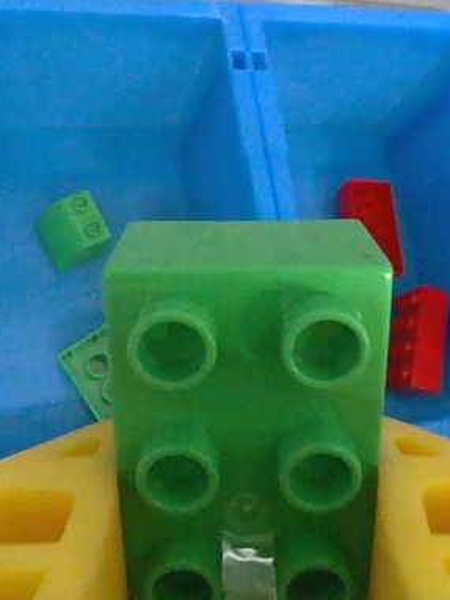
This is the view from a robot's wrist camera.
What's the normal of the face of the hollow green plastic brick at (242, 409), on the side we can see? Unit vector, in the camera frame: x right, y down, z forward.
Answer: (0.01, 0.33, -0.94)
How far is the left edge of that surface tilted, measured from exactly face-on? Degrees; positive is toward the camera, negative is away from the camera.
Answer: 2
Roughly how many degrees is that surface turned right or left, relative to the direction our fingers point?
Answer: right by 2 degrees
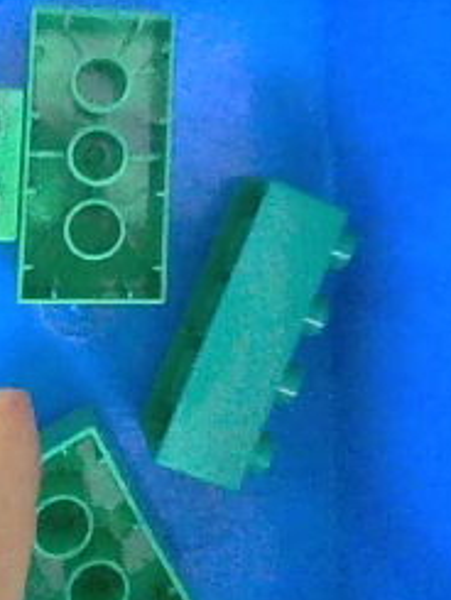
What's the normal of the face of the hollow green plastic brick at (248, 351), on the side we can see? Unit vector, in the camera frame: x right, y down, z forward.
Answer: (0.20, 0.14, -0.97)
